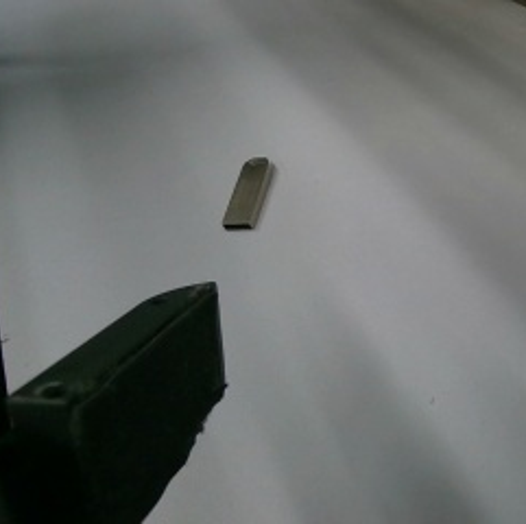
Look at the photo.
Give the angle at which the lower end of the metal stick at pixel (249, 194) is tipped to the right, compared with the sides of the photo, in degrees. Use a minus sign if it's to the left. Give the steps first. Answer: Ends: lower (235, 232); upper (263, 156)
Result: -21
